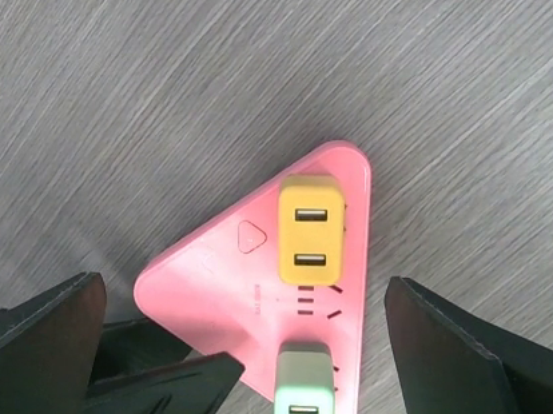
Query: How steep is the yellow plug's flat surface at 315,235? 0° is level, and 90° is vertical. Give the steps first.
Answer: Normal (right, down, forward): (-0.15, 0.28, -0.95)
Up: (-0.23, 0.17, -0.96)
Result: 8 degrees
